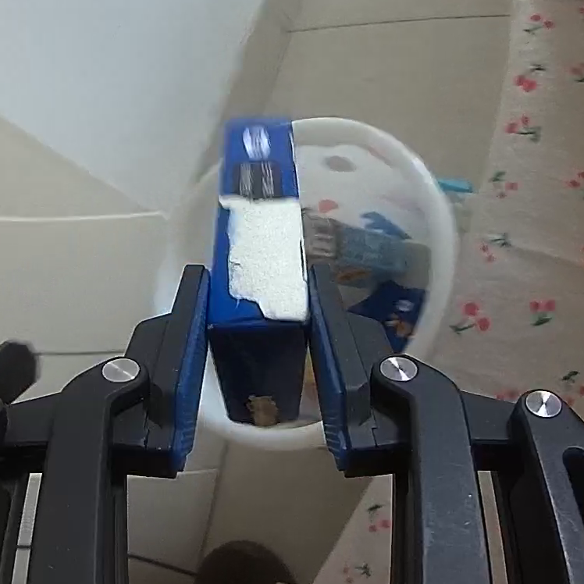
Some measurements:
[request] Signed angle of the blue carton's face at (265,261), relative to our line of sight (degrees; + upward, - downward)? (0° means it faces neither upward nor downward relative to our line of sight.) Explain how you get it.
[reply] Normal (right, down, forward): x=0.02, y=-0.56, z=-0.83
Result: 37
